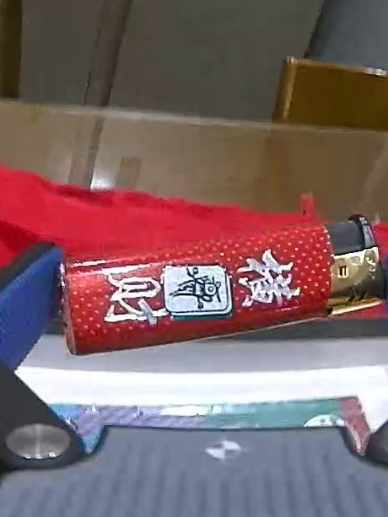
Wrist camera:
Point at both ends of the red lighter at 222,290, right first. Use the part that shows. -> 380,261 and 62,310
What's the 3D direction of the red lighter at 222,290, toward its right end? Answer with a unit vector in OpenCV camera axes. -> x=0.98, y=-0.14, z=0.11
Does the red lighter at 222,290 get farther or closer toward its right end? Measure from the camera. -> Farther
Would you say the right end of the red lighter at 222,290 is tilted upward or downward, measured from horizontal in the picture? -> Up
